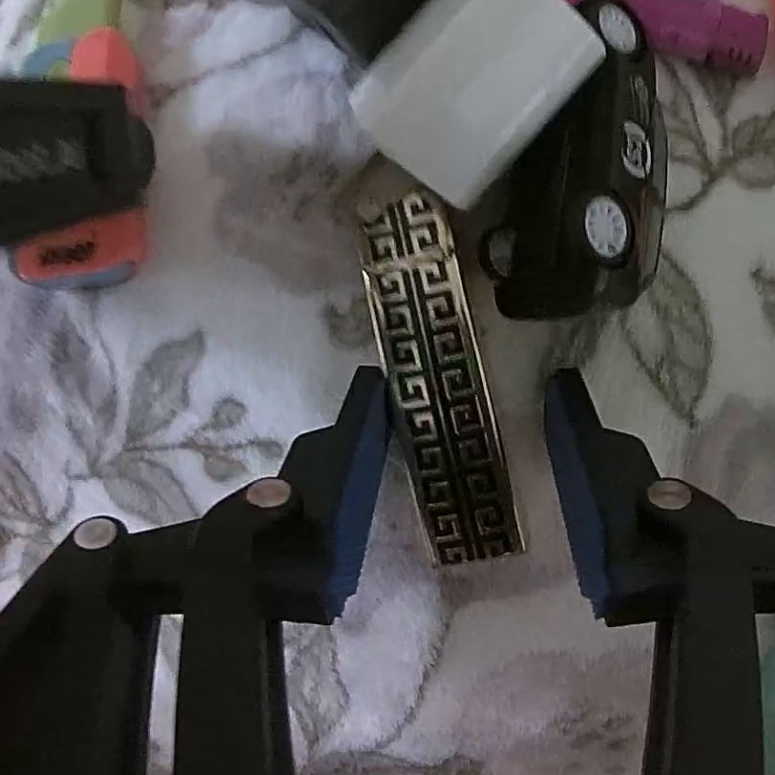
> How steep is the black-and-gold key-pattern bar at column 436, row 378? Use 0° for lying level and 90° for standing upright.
1°
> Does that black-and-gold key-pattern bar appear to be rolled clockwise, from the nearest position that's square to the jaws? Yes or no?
No
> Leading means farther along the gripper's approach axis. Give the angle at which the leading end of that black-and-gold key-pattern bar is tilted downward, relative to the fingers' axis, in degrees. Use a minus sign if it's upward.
-62
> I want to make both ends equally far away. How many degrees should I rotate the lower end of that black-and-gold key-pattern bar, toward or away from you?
Turn it toward me by 2°
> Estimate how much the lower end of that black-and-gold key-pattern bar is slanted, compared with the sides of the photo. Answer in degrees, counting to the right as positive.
11
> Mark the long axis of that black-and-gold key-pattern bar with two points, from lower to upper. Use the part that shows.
column 473, row 563 and column 402, row 191
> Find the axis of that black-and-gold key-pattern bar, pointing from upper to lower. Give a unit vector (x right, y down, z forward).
x=0.18, y=0.98, z=0.03
